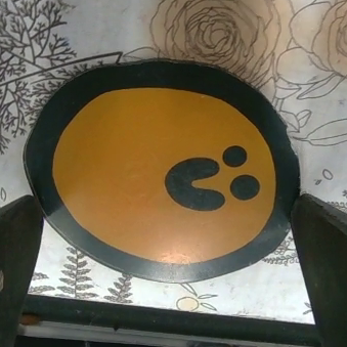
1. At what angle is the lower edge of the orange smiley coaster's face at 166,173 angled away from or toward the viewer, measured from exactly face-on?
28° away
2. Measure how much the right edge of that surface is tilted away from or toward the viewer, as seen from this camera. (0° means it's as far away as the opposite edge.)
1° toward
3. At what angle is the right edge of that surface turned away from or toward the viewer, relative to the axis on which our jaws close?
0°
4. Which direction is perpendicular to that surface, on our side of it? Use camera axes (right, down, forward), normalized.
x=-0.01, y=0.47, z=-0.88
